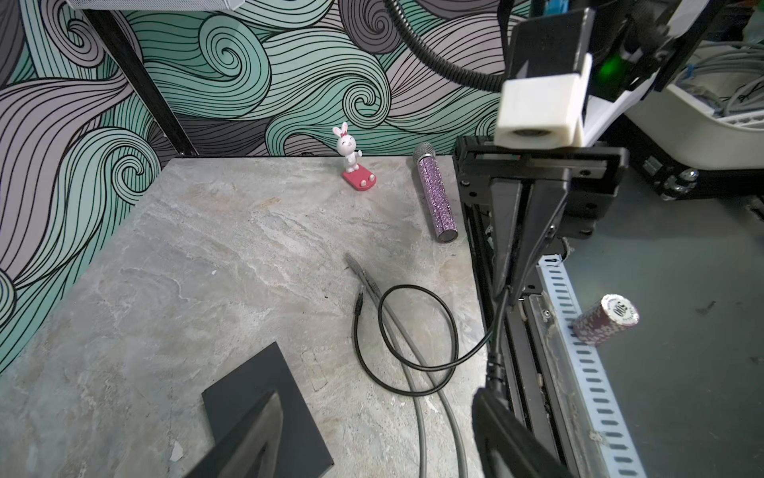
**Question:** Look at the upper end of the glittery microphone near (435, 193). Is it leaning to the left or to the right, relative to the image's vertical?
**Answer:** Left.

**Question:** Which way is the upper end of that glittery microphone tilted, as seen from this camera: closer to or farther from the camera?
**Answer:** Farther.

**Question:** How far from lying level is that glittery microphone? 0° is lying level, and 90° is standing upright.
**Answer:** 3°.

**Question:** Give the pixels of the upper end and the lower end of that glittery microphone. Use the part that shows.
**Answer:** (421, 143) and (448, 241)

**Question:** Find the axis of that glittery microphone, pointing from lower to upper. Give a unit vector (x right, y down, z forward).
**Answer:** (-0.10, -0.81, 0.58)

